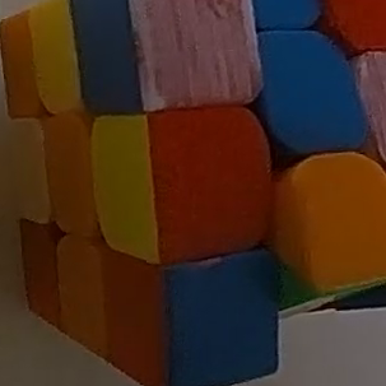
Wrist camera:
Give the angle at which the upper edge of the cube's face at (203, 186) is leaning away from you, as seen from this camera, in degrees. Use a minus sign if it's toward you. -4
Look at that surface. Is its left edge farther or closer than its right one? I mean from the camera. closer
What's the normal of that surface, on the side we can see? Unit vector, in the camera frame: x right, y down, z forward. [0.44, 0.07, -0.89]
